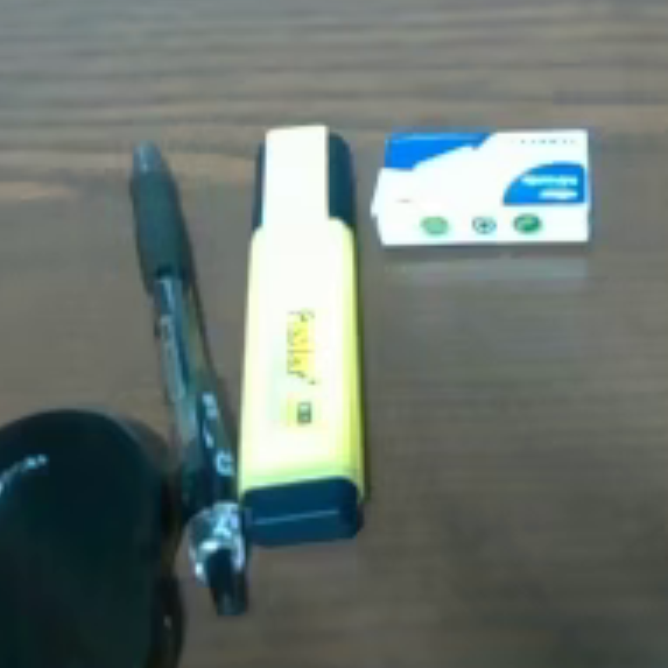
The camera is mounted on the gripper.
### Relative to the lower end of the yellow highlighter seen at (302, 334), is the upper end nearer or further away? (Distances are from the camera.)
Further away.

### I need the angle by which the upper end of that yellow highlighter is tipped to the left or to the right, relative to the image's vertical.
1° left.

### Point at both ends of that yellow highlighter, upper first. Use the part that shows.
(300, 126) and (305, 541)

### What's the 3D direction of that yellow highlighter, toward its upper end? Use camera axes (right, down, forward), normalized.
[-0.02, -0.78, 0.63]

